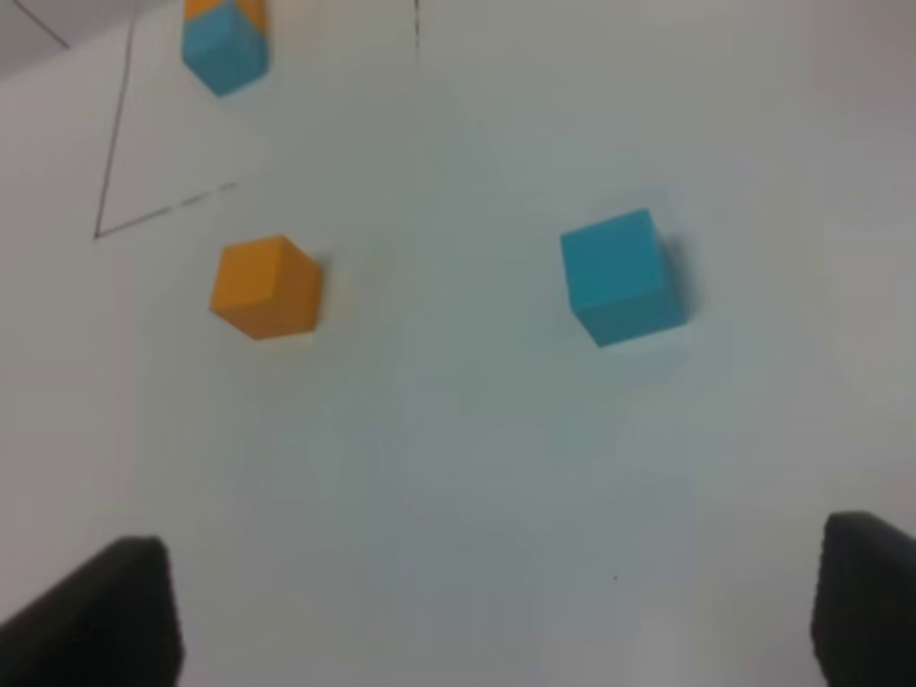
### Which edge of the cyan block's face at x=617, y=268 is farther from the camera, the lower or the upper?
the upper edge

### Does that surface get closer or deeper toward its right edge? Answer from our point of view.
closer

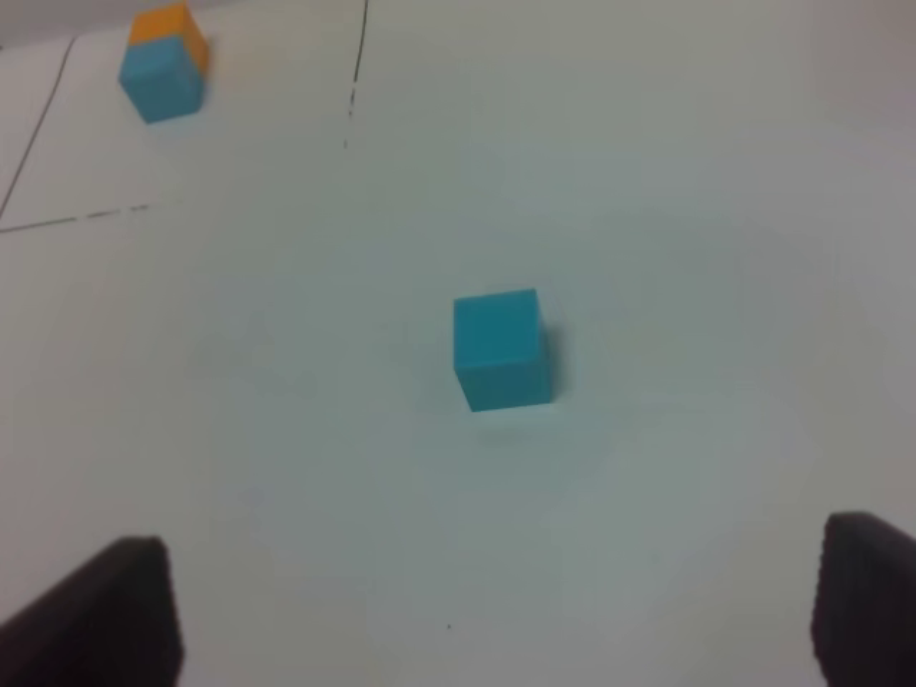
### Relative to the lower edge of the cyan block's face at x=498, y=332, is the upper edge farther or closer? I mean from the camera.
farther

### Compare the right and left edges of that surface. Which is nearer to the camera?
the right edge

